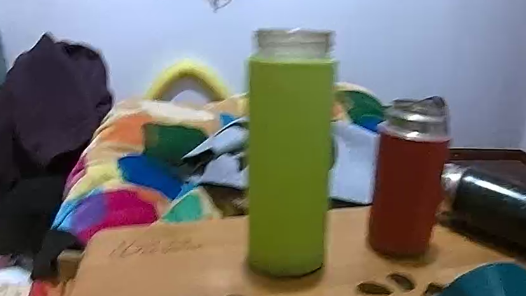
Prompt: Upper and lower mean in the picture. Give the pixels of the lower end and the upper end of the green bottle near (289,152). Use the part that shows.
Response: (285,276) and (295,30)

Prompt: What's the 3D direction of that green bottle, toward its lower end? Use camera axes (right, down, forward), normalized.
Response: [-0.01, 0.96, 0.29]

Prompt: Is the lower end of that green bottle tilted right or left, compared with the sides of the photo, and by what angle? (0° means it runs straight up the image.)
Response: left by 2°

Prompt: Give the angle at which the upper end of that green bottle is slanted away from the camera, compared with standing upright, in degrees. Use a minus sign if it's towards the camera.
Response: 1

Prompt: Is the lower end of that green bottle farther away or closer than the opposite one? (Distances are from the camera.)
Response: farther away

